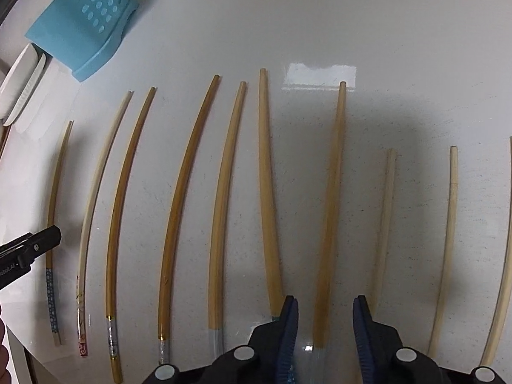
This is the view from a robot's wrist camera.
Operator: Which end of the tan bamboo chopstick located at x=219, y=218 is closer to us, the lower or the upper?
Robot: Lower.
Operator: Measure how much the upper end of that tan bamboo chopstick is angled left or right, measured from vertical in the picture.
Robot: 6° right.
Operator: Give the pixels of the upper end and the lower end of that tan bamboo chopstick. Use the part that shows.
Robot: x=244, y=81 and x=216, y=357
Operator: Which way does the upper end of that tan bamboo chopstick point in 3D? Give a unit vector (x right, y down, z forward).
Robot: [0.09, -0.96, 0.28]
